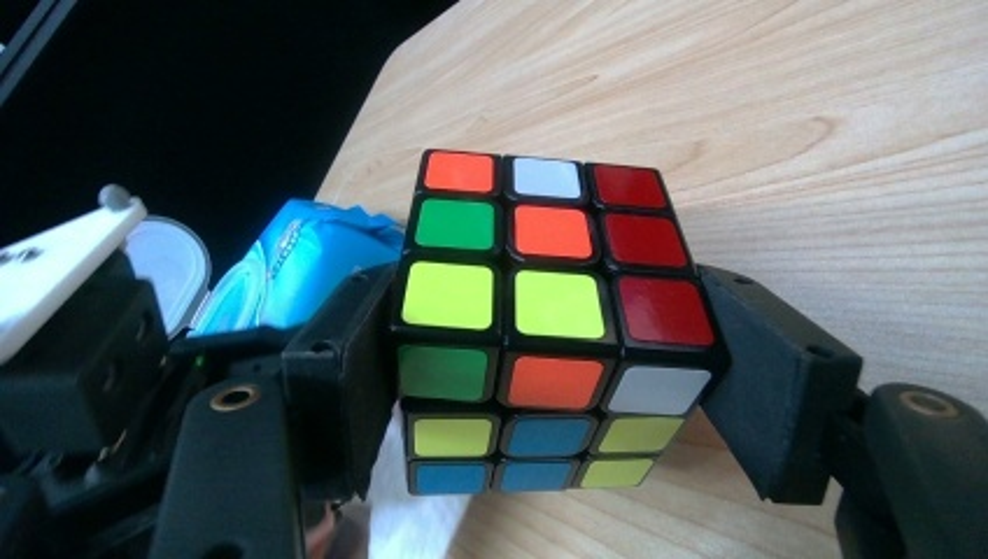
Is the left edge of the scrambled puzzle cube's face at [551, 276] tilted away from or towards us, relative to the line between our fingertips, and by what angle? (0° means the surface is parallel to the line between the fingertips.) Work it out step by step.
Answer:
Normal (right, down, forward): (0.09, -0.68, -0.72)
Line between the fingertips: (1.00, 0.01, 0.01)
Result: Towards us by 5 deg.
